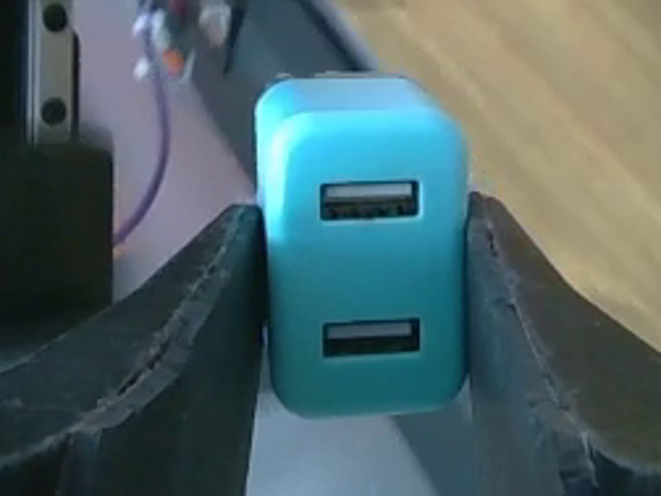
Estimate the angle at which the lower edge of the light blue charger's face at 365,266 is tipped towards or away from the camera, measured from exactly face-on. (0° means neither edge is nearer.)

17° away.

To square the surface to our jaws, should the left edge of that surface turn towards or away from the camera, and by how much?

Turn it 3° away from the camera.

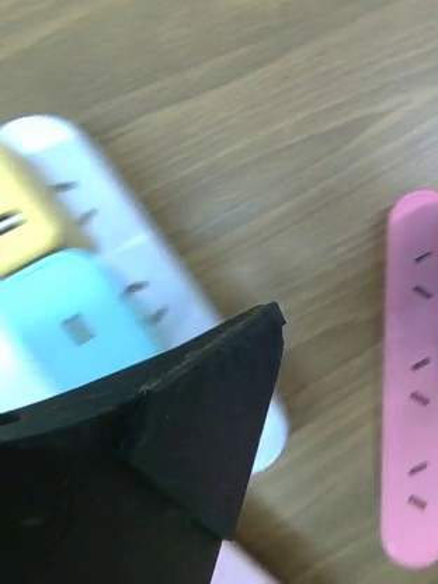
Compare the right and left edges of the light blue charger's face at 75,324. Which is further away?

Left.

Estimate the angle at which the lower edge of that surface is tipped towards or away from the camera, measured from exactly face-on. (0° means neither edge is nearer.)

5° away.

